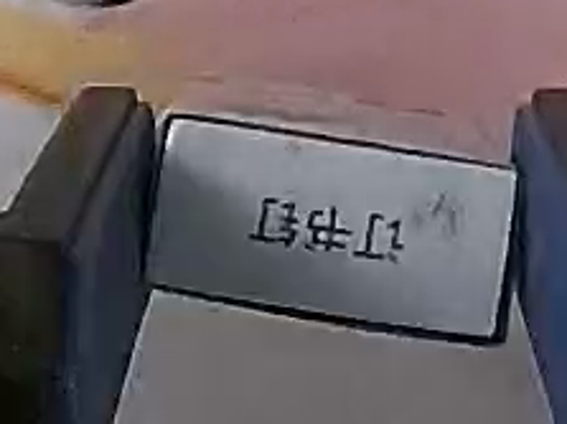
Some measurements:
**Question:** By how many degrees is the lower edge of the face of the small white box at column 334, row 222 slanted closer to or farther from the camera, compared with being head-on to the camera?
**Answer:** farther from the camera by 2 deg

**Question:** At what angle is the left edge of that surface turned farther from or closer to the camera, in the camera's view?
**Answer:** farther from the camera by 7 deg

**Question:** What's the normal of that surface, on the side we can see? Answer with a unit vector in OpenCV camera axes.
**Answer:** (-0.15, 0.03, -0.99)

